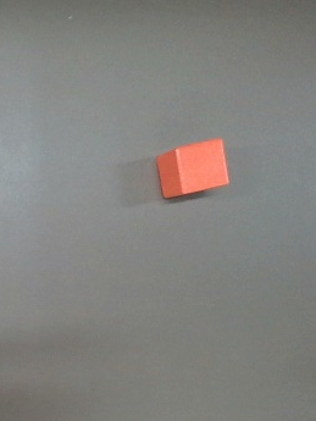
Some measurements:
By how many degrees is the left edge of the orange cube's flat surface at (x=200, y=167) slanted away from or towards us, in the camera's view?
towards by 24 degrees
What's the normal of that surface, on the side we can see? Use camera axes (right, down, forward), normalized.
x=0.34, y=-0.02, z=-0.94
